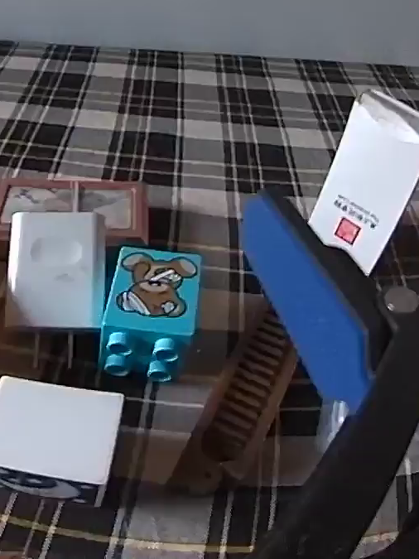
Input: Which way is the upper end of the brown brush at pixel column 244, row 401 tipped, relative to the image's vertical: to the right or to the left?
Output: Right
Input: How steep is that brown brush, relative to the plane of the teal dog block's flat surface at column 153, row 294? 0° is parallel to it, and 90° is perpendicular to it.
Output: 1 degree
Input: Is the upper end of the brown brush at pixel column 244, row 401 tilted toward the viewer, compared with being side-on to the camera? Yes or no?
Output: No
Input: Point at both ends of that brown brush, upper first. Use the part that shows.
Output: column 283, row 304 and column 195, row 493
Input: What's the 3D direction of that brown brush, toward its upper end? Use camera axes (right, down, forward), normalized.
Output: (0.34, -0.71, 0.62)
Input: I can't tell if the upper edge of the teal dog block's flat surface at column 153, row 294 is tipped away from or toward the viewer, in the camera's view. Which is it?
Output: Away
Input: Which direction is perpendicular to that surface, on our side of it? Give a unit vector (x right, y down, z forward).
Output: (0.16, -0.62, -0.77)
